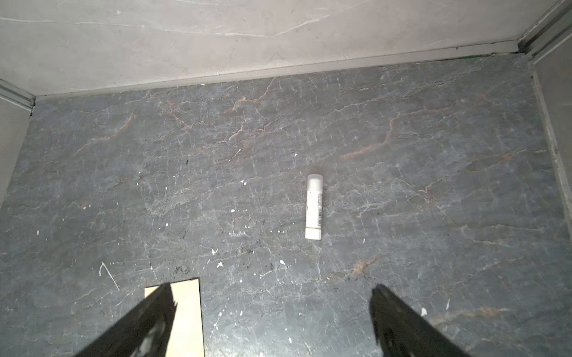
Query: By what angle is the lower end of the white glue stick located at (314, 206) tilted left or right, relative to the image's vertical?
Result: left by 2°
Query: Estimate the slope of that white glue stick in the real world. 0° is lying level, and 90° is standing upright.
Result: 3°
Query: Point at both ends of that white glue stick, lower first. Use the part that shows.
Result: (312, 239) and (315, 174)
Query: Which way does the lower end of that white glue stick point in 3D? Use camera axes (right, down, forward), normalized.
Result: x=-0.06, y=0.98, z=-0.17
